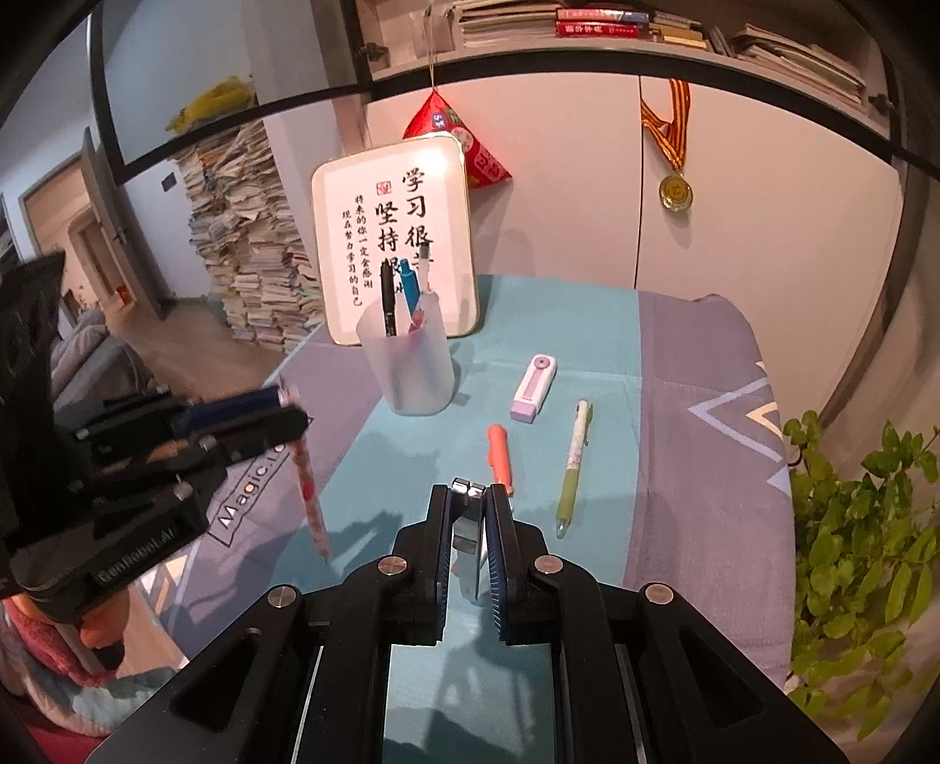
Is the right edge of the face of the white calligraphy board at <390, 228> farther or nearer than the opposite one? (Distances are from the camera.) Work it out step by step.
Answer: Normal (right, down, forward): [-0.14, 0.32, -0.94]
Result: nearer
